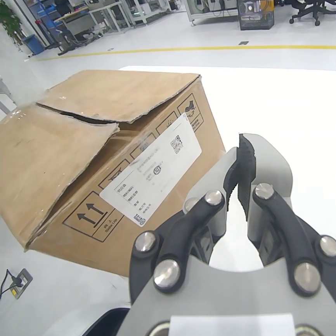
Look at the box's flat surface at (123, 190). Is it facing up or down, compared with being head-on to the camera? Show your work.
Normal (right, down, forward): x=0.66, y=0.27, z=-0.70
Result: down
